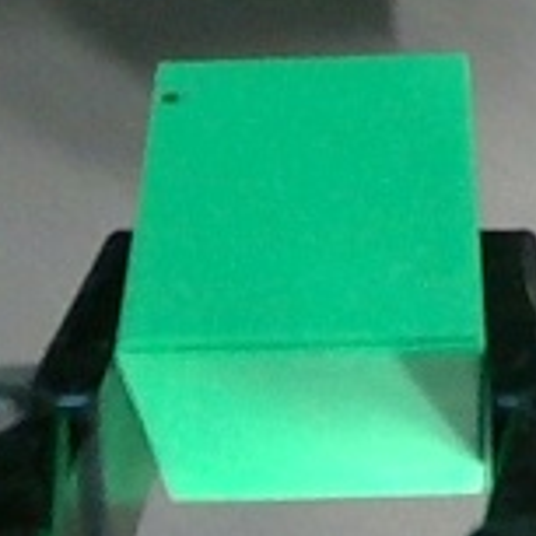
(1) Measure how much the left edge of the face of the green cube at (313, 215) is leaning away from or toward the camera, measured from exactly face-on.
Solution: 4° away from the camera.
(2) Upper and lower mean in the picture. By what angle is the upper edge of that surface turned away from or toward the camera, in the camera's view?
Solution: 32° away from the camera.
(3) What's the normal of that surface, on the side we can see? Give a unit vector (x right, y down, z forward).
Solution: (-0.08, -0.49, -0.87)
